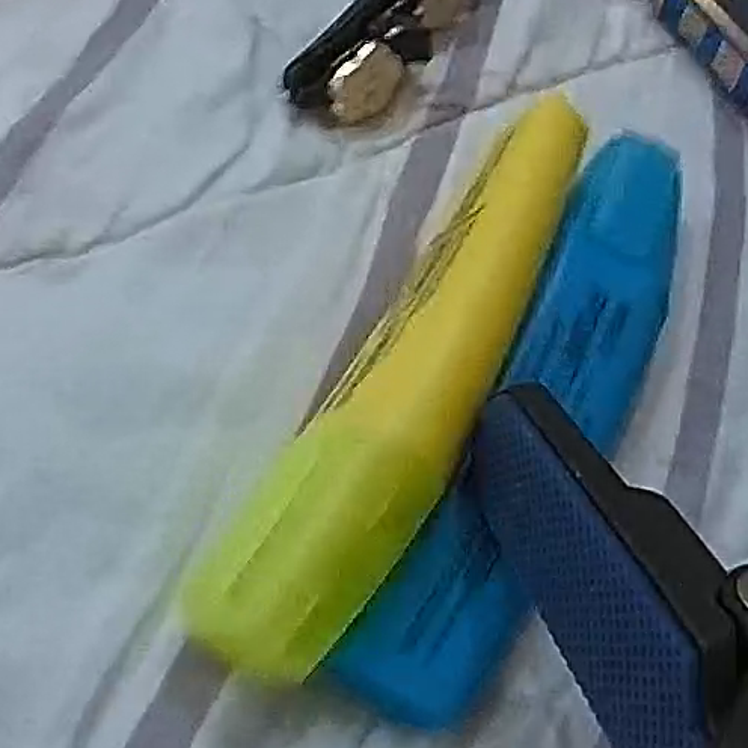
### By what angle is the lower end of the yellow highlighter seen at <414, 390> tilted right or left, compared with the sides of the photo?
30° left.

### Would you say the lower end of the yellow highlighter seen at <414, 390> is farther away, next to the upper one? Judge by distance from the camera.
Nope.

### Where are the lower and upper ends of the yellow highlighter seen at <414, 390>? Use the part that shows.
<235, 666> and <562, 96>

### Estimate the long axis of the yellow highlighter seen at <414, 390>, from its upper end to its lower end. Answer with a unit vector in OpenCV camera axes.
x=-0.45, y=0.74, z=-0.50

